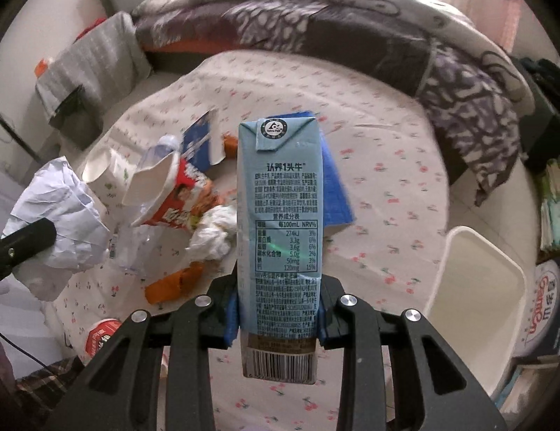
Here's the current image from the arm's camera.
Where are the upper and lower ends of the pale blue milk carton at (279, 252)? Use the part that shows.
(279, 117) and (278, 386)
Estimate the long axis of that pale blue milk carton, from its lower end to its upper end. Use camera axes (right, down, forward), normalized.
(0.00, -1.00, 0.04)
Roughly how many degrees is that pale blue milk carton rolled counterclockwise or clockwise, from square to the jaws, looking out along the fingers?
0°
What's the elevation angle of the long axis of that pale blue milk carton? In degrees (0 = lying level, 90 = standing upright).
20°
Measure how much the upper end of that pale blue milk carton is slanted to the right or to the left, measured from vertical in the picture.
0°
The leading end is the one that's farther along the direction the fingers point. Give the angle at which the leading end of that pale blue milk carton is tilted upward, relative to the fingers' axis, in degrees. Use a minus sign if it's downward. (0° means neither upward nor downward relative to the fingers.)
71
